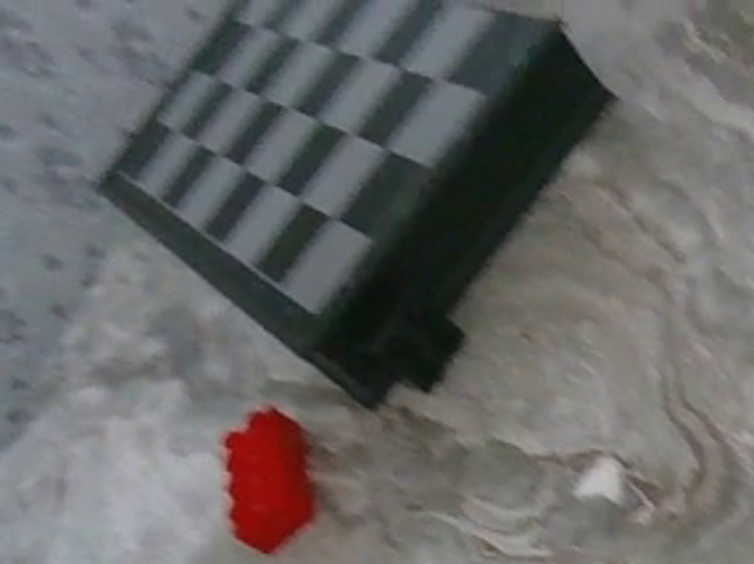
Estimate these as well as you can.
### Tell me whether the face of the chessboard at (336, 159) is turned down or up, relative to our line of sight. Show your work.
Normal (right, down, forward): x=-0.67, y=-0.58, z=-0.46
Result: up

